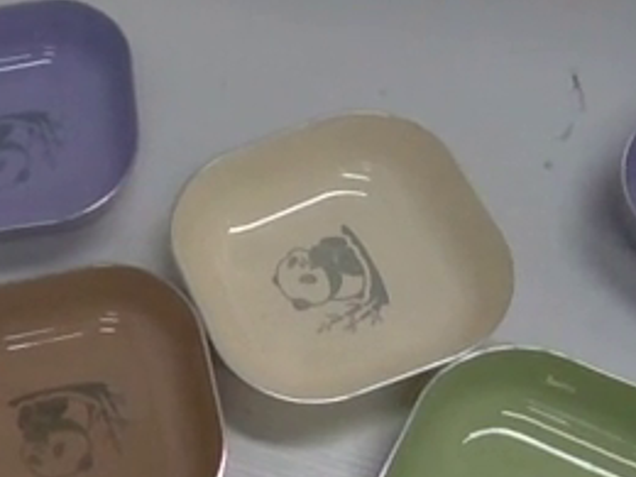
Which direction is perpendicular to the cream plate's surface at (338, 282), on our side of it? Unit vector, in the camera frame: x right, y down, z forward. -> (0.11, -0.52, -0.84)
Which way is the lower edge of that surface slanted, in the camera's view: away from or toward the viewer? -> Toward.
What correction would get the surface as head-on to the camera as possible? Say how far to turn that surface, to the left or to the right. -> Turn it 8 degrees left.
